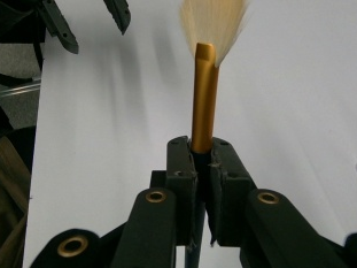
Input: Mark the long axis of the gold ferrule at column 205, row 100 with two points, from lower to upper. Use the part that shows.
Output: column 202, row 152 and column 208, row 44
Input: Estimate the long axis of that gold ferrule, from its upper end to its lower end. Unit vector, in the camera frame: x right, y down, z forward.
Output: x=0.00, y=0.91, z=0.42
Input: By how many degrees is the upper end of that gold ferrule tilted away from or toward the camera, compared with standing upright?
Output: 32 deg away from the camera.
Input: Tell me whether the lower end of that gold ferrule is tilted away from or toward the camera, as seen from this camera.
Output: Away from the camera.
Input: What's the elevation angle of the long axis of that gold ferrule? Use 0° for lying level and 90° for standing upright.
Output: 58 deg.
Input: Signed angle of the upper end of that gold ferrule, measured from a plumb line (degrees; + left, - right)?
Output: -2
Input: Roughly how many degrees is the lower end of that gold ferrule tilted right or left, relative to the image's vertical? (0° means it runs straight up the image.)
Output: 3 deg left.
